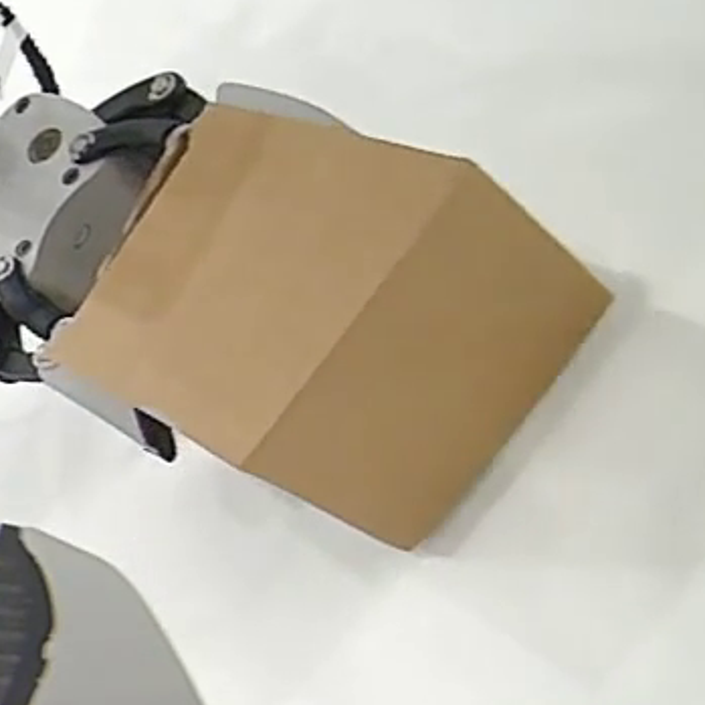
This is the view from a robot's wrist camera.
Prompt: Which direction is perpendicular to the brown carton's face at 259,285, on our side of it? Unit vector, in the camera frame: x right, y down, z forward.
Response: [-0.45, -0.37, -0.81]

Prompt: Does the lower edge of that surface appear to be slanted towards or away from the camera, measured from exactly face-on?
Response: Towards.

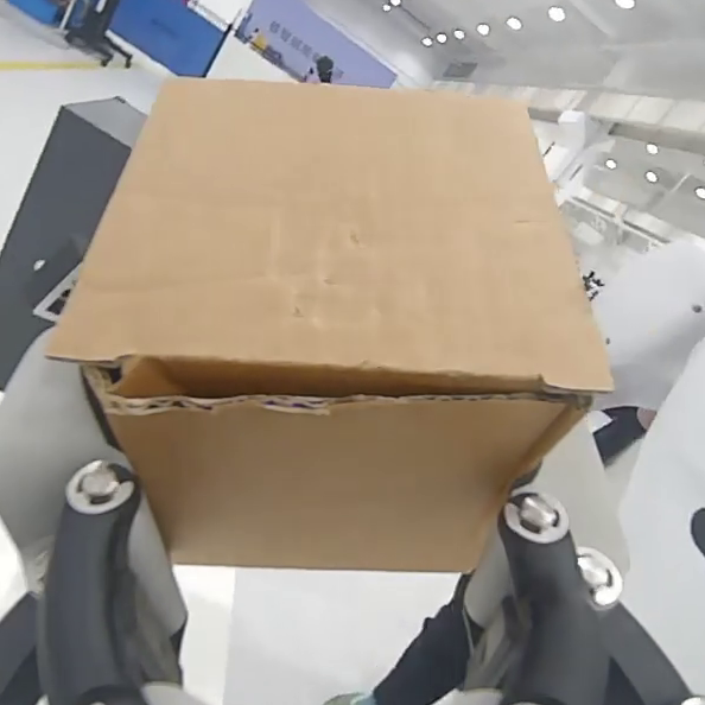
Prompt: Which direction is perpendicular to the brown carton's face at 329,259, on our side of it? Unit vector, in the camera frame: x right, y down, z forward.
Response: [0.08, -0.60, -0.80]

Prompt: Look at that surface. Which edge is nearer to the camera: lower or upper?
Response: The lower edge.

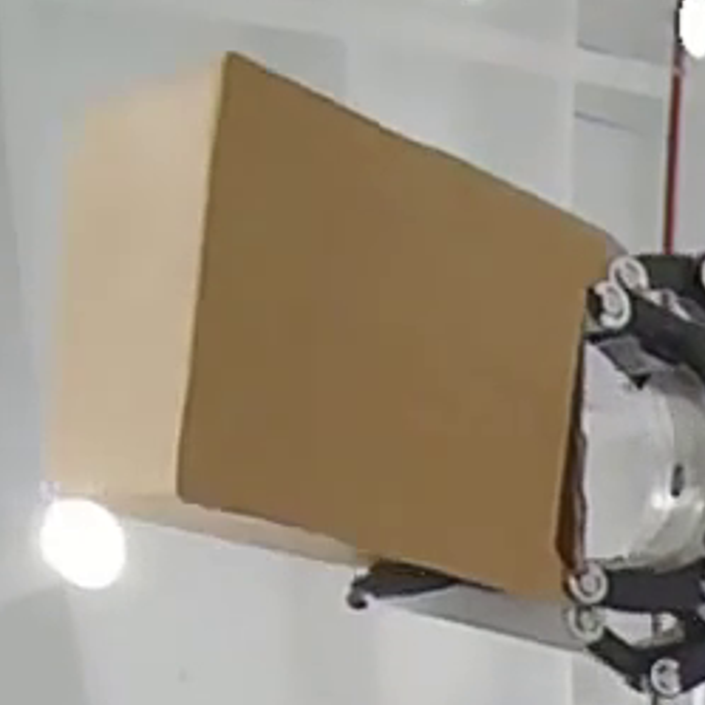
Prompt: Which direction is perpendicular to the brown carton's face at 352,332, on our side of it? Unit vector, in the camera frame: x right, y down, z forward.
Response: [0.47, -0.05, -0.88]

